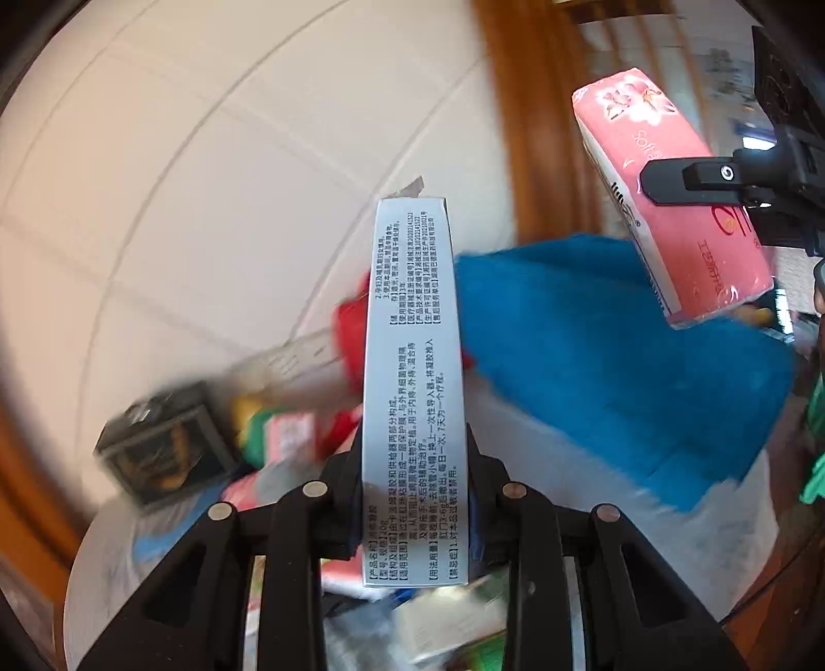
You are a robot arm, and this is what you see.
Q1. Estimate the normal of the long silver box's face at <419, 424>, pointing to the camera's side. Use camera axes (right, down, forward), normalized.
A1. x=-0.04, y=-0.41, z=-0.91

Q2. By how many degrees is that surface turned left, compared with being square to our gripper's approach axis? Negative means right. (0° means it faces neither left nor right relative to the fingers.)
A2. 4

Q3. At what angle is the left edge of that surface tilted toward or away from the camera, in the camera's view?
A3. away by 1°

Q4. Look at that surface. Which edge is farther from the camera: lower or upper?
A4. upper

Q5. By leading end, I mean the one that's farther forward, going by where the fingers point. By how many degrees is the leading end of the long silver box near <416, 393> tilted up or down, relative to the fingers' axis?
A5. up by 53°

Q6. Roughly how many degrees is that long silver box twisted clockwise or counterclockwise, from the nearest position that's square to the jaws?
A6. counterclockwise by 1°

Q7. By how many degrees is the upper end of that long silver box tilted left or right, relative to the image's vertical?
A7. left by 1°

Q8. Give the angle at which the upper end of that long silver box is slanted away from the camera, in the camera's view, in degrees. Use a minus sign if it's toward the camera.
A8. 21

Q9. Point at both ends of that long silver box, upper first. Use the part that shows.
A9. <412, 197> and <418, 587>

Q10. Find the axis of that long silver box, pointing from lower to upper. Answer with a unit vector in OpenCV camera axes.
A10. x=-0.01, y=-0.91, z=0.42

